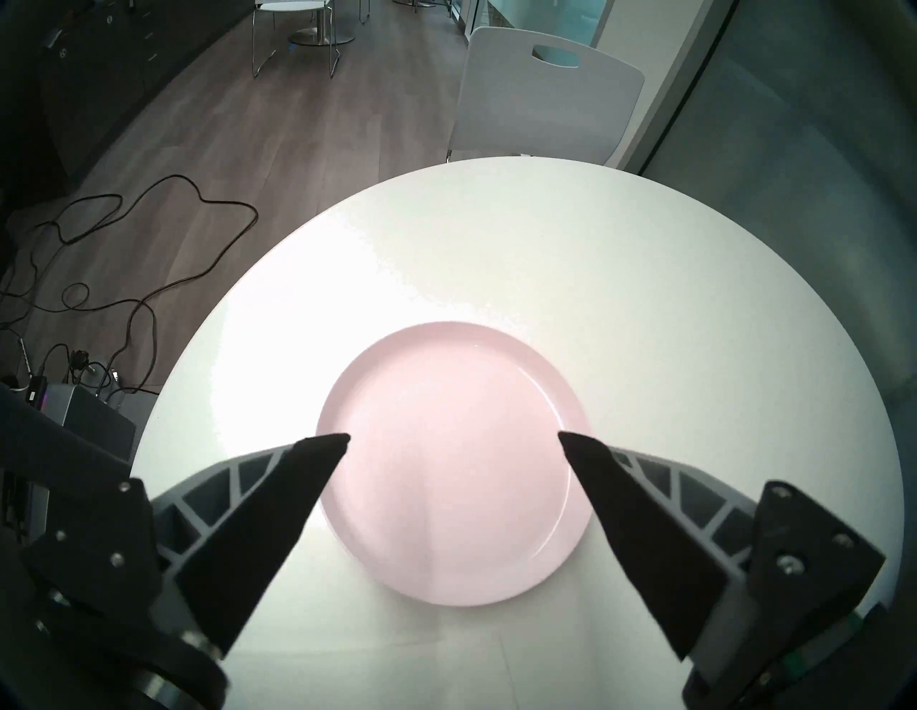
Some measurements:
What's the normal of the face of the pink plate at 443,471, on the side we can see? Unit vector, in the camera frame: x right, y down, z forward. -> [0.17, -0.50, -0.85]
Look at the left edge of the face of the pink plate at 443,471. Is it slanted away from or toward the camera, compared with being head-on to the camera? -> toward
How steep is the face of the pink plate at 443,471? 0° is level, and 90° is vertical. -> 0°
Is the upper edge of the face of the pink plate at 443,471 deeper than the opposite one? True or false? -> true
